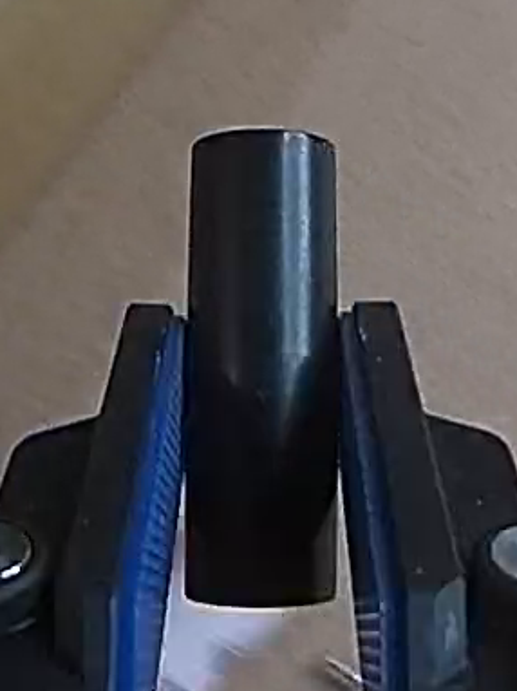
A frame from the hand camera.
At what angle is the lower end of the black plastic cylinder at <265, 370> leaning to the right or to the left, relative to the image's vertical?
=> left by 2 deg
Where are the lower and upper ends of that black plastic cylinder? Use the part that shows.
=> <256, 608> and <273, 130>
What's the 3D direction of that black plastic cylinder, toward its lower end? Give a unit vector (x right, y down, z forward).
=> (-0.04, 1.00, -0.01)
